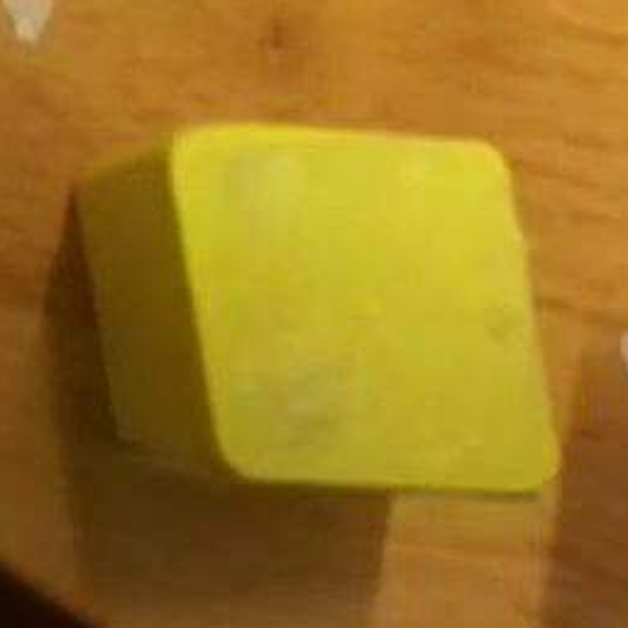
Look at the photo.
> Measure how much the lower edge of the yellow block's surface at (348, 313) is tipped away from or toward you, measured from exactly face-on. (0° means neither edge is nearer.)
Toward by 5 degrees.
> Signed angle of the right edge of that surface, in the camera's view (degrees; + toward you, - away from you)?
-25
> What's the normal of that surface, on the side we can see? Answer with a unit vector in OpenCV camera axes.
x=0.41, y=-0.08, z=-0.91
